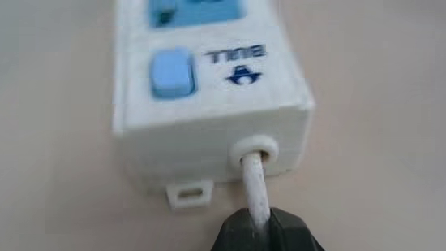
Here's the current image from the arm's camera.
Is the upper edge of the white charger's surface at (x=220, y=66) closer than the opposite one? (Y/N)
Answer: N
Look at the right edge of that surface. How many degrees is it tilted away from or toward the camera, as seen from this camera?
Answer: 6° toward.
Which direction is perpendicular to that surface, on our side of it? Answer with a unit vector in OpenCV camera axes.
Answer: [-0.06, -0.66, -0.75]
